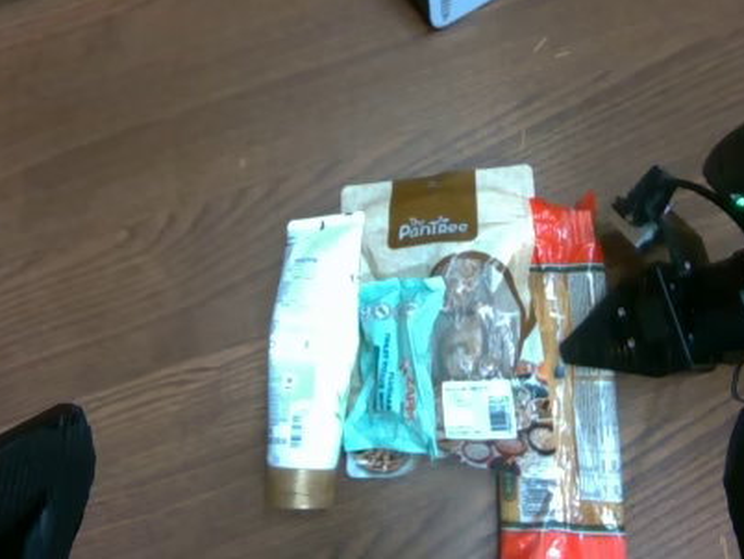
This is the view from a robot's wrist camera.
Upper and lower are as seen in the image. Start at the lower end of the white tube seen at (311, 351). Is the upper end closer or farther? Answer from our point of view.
Farther.
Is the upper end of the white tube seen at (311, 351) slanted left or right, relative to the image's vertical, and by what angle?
Right by 6°.
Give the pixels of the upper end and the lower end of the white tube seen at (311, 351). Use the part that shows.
(326, 210) and (295, 507)
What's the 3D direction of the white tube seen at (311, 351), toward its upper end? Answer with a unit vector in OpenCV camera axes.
[0.07, -0.96, 0.27]
